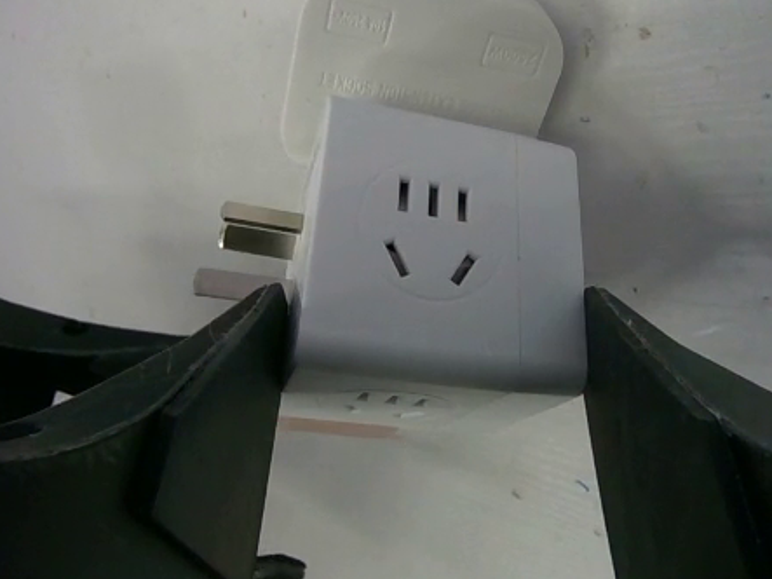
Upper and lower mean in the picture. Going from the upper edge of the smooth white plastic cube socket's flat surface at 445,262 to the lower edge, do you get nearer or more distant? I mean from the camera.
Nearer.

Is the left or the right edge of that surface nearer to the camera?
Left.

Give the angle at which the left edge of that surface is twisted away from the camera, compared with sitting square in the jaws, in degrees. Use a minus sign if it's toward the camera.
-17

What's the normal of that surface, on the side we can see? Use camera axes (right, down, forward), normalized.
[0.21, -0.37, -0.91]

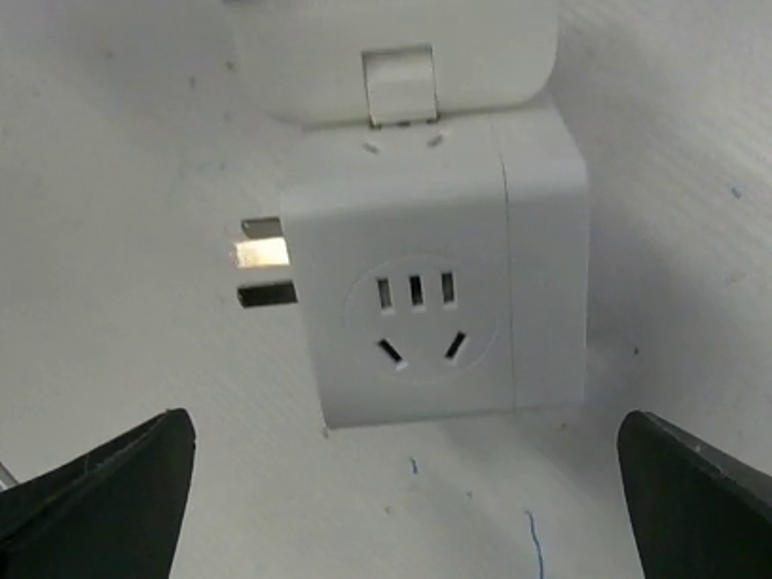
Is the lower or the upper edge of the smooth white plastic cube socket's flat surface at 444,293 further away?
Lower.

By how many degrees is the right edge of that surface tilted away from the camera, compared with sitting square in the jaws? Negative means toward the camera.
0

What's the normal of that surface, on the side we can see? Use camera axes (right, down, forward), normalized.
[-0.03, 0.46, -0.89]

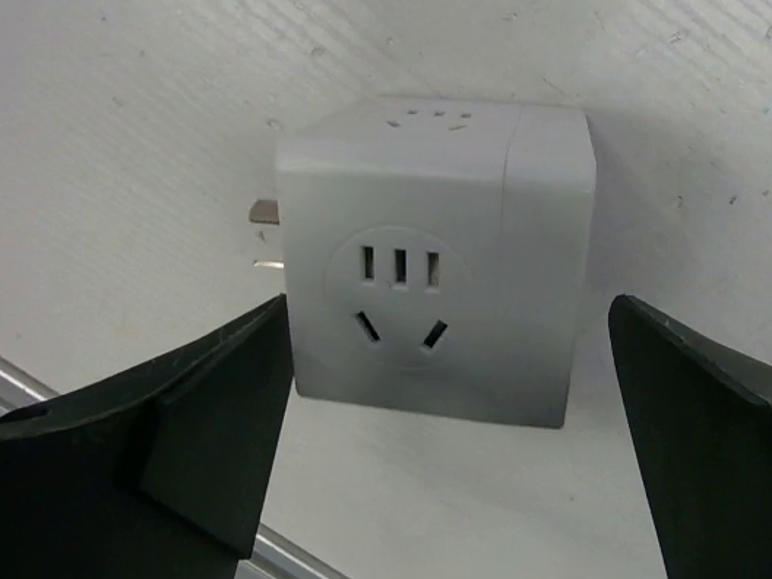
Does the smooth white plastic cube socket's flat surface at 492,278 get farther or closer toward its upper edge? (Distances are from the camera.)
Closer.

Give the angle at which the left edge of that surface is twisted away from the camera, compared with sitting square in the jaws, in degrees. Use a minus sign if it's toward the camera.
9

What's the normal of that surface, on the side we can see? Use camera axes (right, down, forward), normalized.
[-0.27, 0.45, -0.85]

